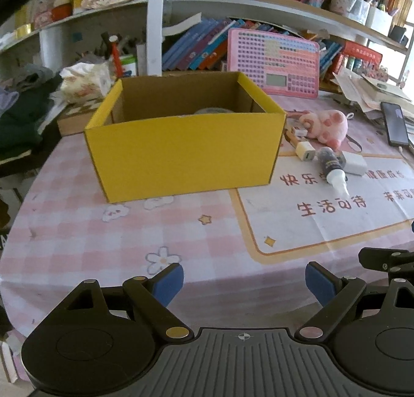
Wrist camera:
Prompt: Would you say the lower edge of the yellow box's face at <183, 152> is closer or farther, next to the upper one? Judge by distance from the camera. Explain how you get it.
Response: Normal (right, down, forward): x=0.17, y=0.71, z=-0.69
Result: farther

